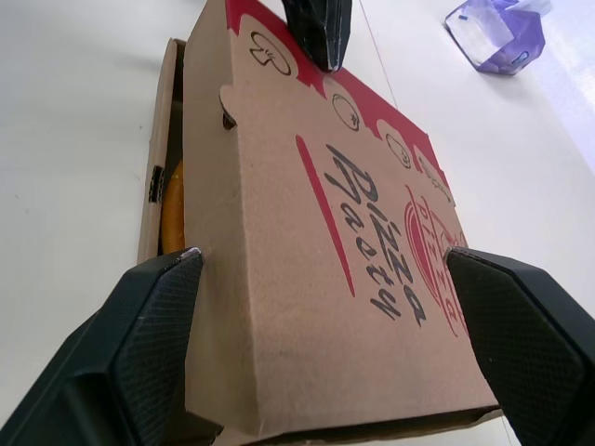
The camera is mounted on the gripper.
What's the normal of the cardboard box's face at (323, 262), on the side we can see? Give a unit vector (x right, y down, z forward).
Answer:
(0.70, -0.42, -0.58)
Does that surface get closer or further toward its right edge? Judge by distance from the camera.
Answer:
further
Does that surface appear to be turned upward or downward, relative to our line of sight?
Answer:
up
